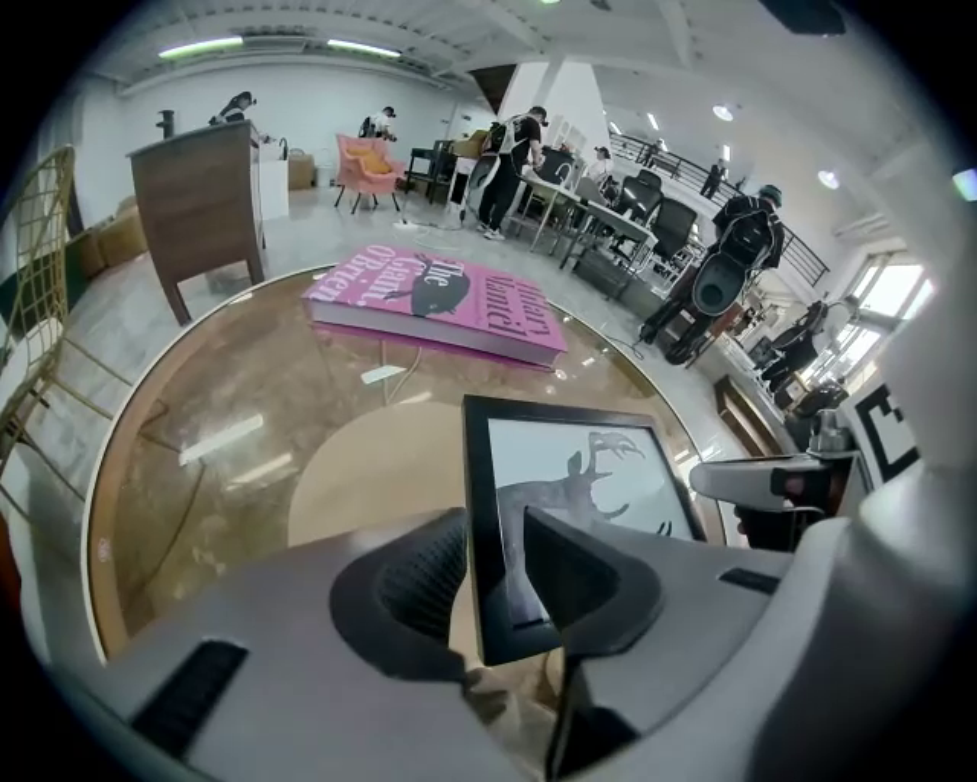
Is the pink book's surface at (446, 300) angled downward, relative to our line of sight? No.
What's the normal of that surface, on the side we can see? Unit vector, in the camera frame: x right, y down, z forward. (0.31, -0.61, -0.74)
